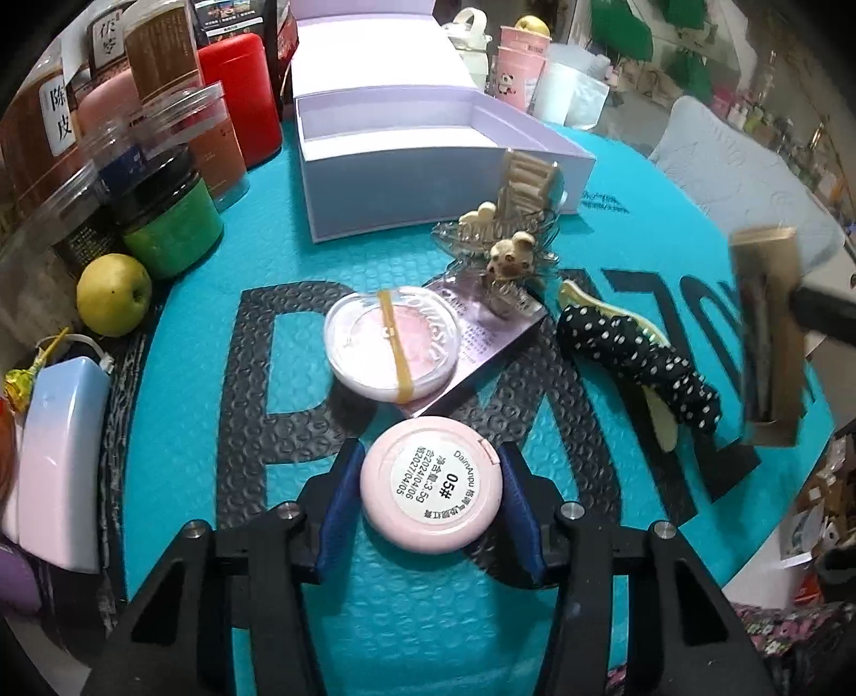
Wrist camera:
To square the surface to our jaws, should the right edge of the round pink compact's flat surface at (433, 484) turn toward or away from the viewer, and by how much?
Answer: turn it 3° toward the viewer
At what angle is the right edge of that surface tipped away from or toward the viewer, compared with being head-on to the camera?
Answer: 5° away
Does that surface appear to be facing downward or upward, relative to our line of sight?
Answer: up
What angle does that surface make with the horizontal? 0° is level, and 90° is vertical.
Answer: 1°
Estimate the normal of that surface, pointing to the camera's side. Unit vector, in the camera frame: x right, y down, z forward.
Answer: (0.07, -0.60, -0.80)
